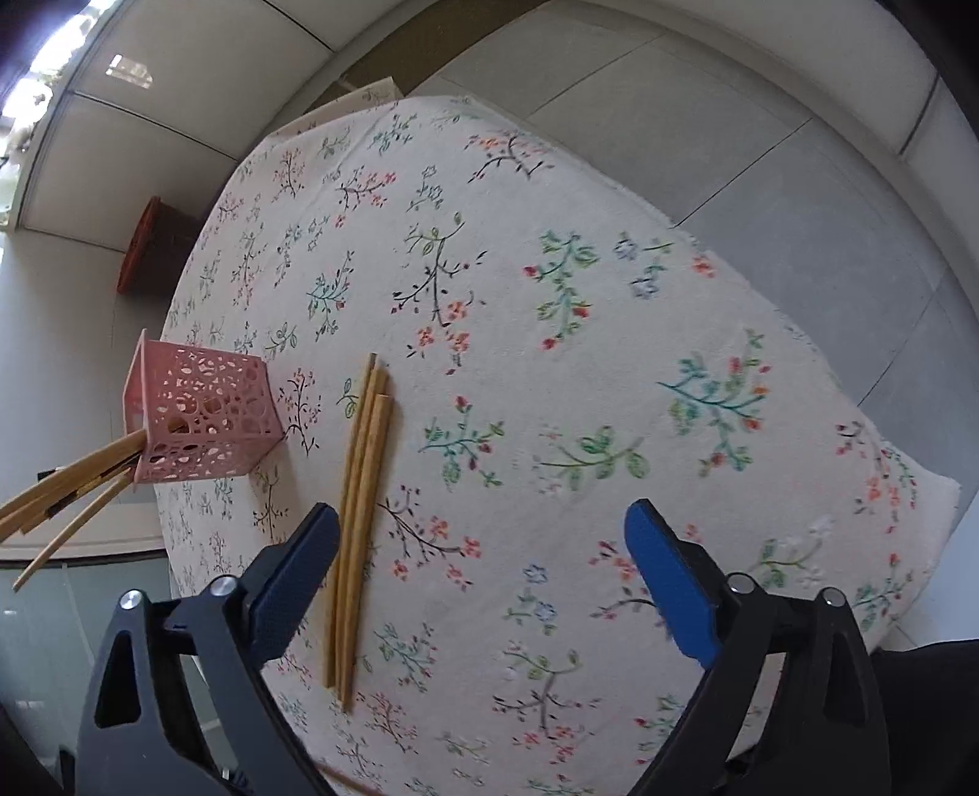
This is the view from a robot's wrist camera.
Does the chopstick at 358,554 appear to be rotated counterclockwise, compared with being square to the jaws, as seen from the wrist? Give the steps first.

Ends: upper 385,394; lower 344,711
Axis, lower to upper (right, down, forward): (0.23, -0.97, -0.02)
Fingers: (-0.02, -0.24, 0.97)
Result: nope

